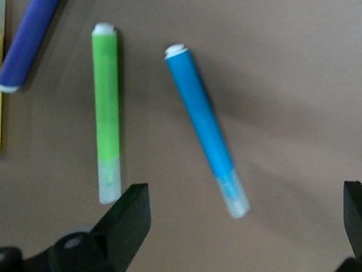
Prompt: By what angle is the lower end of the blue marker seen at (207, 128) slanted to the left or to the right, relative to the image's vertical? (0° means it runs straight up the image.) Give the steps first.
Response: Ends: lower (242, 216); upper (174, 44)
Result: 22° right.

